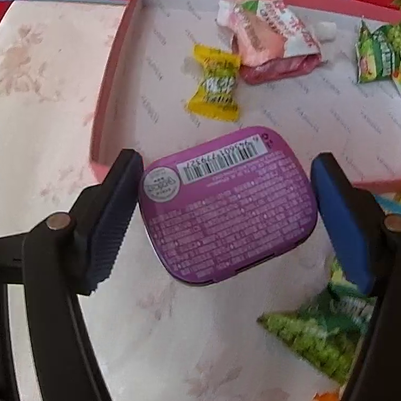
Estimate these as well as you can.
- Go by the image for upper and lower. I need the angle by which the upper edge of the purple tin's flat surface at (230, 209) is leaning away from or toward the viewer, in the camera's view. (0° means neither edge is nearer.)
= away by 7°
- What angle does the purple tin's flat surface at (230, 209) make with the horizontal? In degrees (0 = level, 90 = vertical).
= 13°
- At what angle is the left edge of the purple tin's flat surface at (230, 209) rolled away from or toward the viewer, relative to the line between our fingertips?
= toward by 1°
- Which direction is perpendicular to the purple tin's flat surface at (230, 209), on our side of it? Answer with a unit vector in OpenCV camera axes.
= x=-0.04, y=-0.16, z=-0.99
